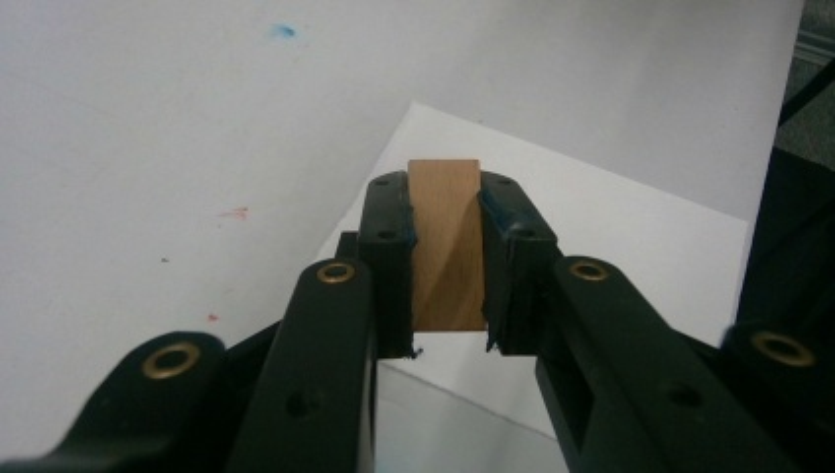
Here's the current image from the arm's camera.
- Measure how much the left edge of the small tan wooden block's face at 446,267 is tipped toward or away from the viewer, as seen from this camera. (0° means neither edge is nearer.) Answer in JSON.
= {"direction": "toward", "degrees": 4}
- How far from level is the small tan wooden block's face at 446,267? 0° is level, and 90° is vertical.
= 19°.
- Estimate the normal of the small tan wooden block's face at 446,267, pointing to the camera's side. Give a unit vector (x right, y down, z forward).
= [0.01, 0.01, -1.00]
